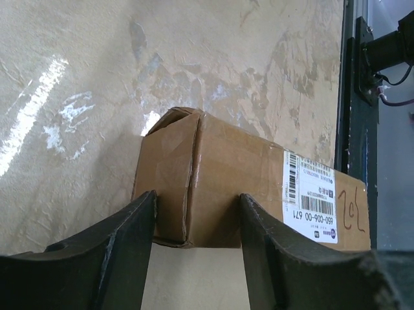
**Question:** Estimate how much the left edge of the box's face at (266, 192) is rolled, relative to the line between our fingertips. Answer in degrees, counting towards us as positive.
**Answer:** 37

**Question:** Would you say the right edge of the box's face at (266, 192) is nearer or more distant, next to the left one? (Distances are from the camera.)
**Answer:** More distant

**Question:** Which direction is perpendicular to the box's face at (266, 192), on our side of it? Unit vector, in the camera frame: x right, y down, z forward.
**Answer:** [0.60, -0.14, -0.79]

